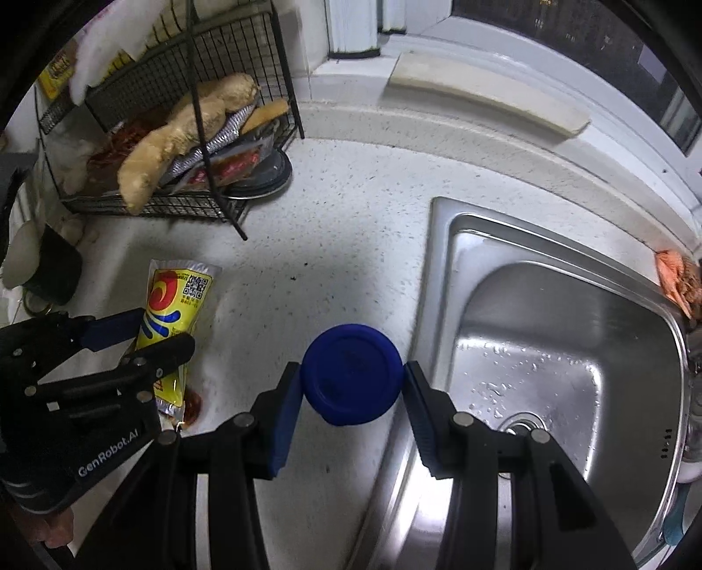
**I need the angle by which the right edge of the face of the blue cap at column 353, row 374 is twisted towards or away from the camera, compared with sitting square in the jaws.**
towards the camera by 5°

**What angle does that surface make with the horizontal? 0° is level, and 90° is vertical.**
8°

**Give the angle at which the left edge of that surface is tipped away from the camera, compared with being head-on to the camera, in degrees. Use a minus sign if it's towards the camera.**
5

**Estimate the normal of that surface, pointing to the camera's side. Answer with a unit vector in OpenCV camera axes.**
(-0.09, -0.31, -0.95)

